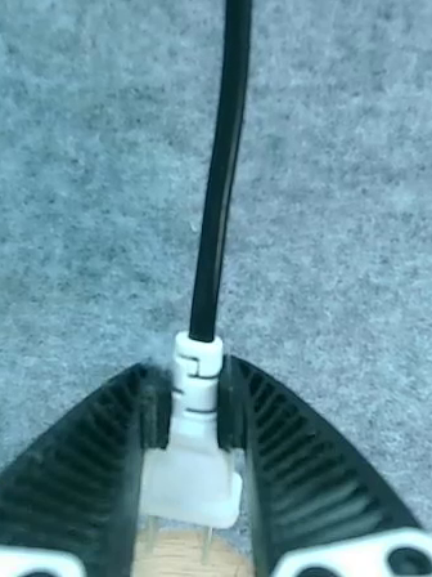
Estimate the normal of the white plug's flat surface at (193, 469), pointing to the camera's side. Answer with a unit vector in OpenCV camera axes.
x=-0.05, y=0.34, z=-0.94

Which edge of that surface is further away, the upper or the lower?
lower

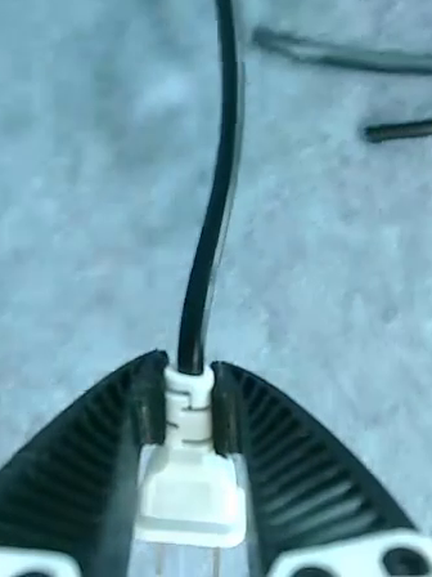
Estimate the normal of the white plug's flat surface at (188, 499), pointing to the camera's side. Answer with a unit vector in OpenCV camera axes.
x=-0.02, y=-0.09, z=-1.00

